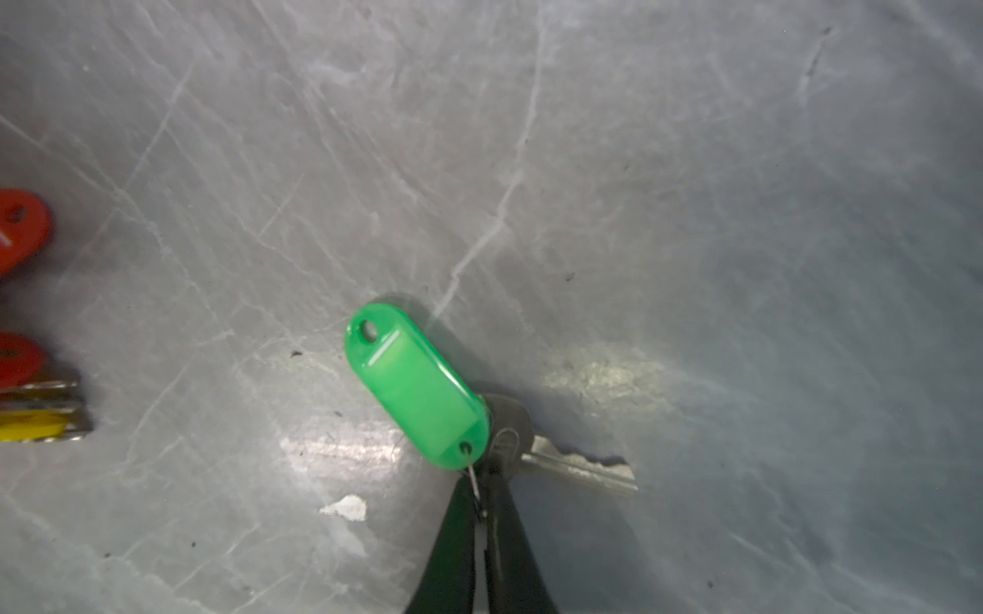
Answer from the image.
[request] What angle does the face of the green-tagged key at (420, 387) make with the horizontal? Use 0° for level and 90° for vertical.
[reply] 2°
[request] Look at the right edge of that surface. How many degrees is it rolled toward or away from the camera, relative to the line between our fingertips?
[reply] toward by 6°
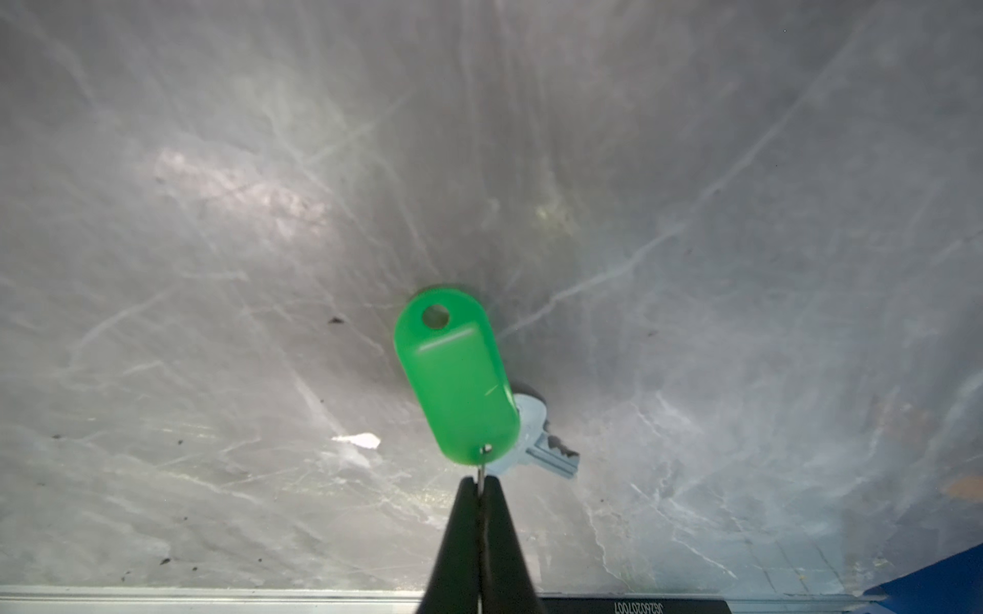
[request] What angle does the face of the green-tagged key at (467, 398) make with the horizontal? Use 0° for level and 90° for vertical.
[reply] 10°
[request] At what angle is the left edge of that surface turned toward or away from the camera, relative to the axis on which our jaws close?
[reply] toward by 7°
